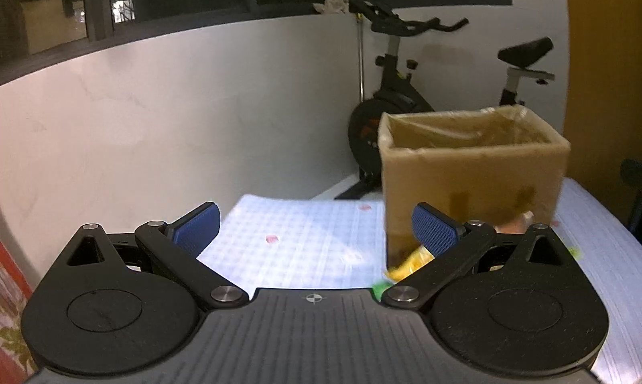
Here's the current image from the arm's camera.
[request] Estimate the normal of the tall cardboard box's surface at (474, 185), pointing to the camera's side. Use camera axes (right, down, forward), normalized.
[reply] [-0.23, 0.52, -0.82]
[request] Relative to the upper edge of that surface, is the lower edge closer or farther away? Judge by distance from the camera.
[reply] farther away
